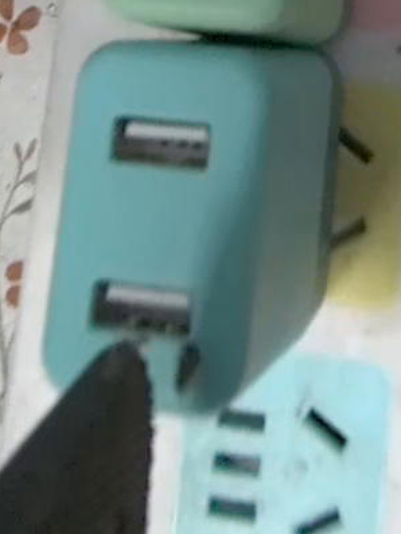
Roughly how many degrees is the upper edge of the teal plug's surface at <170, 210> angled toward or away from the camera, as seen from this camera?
9 degrees toward
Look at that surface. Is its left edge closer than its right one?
no
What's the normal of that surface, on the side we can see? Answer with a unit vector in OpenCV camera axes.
x=-0.30, y=0.20, z=-0.93
